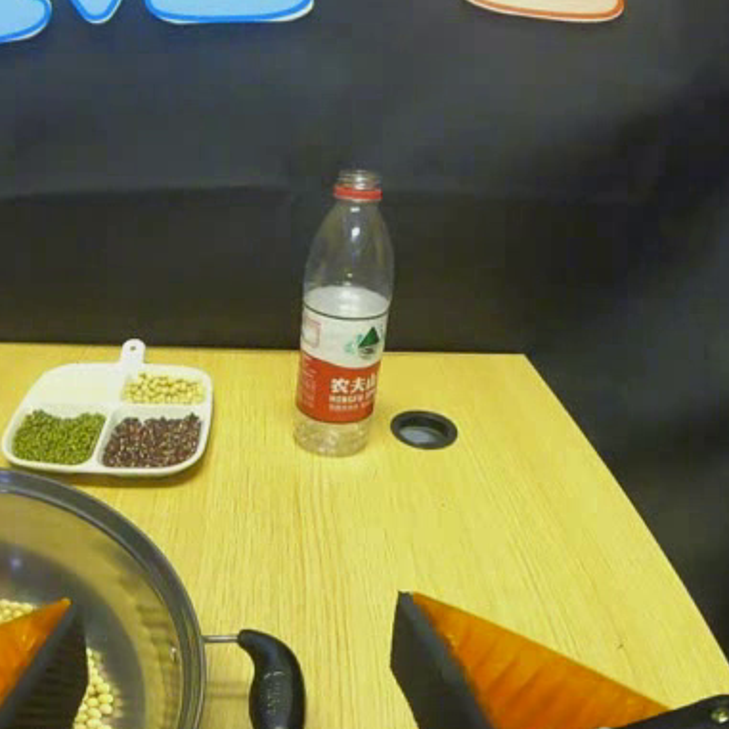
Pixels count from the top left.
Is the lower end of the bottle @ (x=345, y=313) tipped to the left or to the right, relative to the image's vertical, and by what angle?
6 deg left.
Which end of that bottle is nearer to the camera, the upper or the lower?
Upper.
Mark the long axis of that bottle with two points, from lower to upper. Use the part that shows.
(x=328, y=455) and (x=357, y=170)
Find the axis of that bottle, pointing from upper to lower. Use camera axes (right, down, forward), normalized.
(-0.11, 0.95, 0.29)
